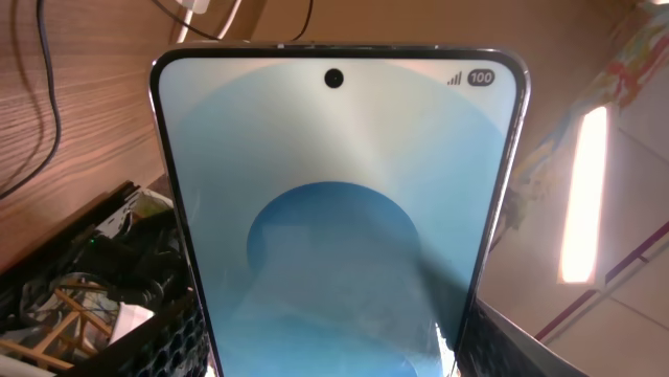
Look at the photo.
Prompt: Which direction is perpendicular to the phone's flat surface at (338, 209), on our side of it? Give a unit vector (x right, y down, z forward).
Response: [-0.02, 0.41, -0.91]

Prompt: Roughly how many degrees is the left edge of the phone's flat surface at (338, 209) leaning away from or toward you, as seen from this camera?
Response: away from me by 1°

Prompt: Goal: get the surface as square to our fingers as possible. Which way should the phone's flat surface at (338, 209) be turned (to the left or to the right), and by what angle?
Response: turn it to the right by 1°

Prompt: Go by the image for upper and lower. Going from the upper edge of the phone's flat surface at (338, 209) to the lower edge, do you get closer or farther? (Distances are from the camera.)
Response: farther

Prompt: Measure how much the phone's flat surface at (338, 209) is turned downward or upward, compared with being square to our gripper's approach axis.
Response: upward by 1°

